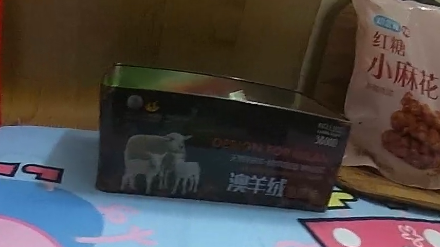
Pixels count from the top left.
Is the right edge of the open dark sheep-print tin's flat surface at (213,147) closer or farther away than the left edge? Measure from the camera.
farther away
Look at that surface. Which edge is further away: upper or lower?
the lower edge
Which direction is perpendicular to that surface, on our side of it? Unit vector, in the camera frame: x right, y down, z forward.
x=0.21, y=0.28, z=-0.94
